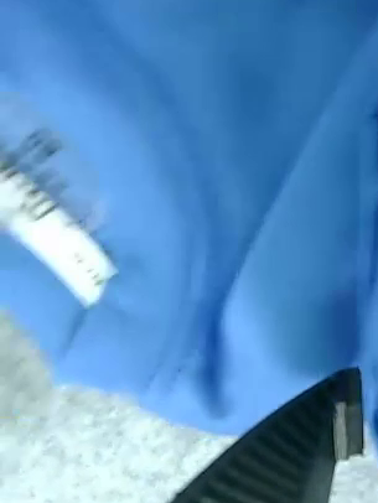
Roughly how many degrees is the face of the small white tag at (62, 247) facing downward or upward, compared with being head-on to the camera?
25 degrees down
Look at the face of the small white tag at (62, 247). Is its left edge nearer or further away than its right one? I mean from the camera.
further away
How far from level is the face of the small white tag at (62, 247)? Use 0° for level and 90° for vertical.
0 degrees
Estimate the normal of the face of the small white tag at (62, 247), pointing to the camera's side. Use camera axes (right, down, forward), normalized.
[-0.24, 0.39, -0.89]
